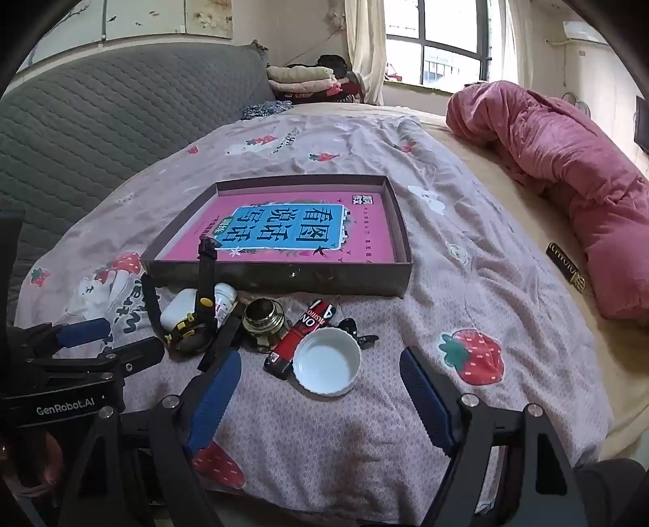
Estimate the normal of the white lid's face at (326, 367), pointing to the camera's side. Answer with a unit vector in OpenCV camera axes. [-0.03, -0.63, -0.77]
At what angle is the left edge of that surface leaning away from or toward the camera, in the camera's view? Away by 1 degree
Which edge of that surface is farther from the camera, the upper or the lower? Upper
